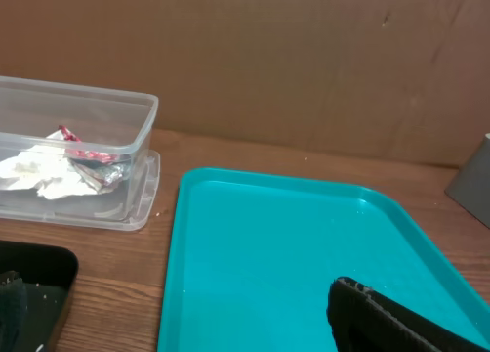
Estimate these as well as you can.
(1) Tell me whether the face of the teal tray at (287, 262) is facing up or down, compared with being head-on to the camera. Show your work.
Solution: Normal (right, down, forward): (0.19, -0.85, -0.48)
Result: Up
